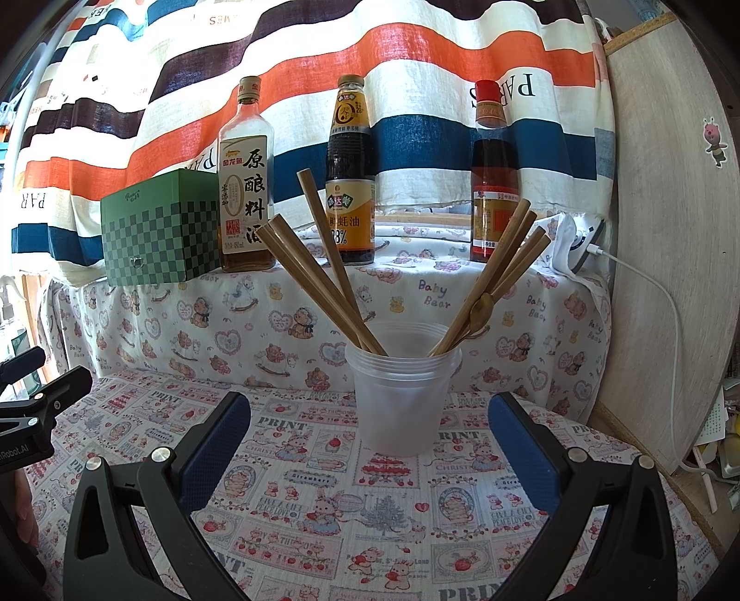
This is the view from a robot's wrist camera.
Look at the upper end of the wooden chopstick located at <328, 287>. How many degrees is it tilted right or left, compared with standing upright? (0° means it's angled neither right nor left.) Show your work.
Ends: upper <273, 217>; lower <384, 357>
Axis, lower to upper (right, down, forward): x=-0.58, y=-0.77, z=-0.28
Up: x=0.00, y=-0.97, z=-0.25
Result: Left by 36°
